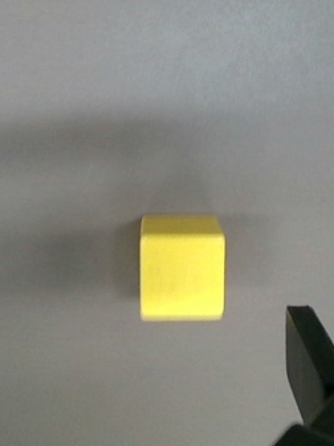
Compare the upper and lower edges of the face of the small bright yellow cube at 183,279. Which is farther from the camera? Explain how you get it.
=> Normal (right, down, forward): [-0.01, 0.23, -0.97]
Result: lower
